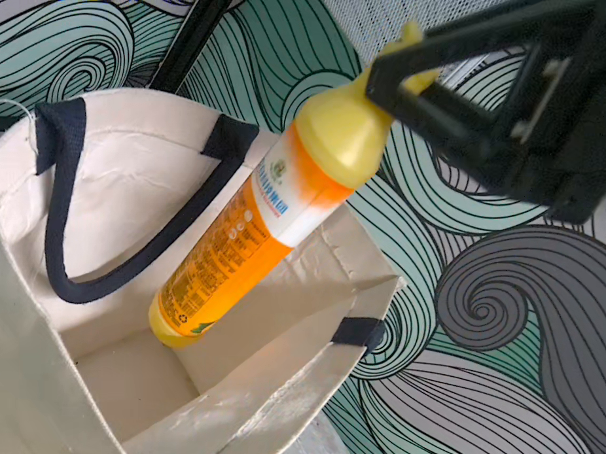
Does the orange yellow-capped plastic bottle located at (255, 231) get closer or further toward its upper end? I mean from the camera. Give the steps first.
Ends: upper (381, 90); lower (158, 338)
Axis, lower to upper (right, down, forward): [0.65, -0.60, -0.45]
Result: Closer.
